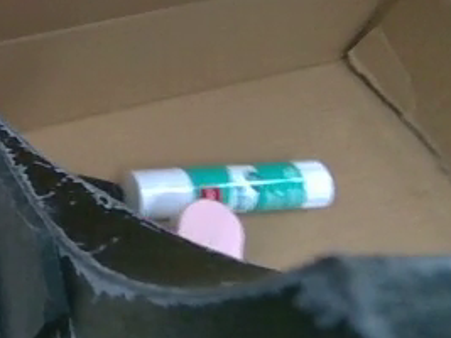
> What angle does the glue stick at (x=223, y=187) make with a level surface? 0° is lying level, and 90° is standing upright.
5°
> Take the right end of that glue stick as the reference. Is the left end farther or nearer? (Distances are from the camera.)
nearer
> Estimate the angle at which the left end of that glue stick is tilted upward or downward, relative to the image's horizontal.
1° down
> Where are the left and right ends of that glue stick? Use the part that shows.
(x=124, y=189) and (x=333, y=185)
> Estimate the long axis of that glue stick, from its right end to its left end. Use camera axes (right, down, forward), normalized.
[-0.84, 0.05, -0.54]
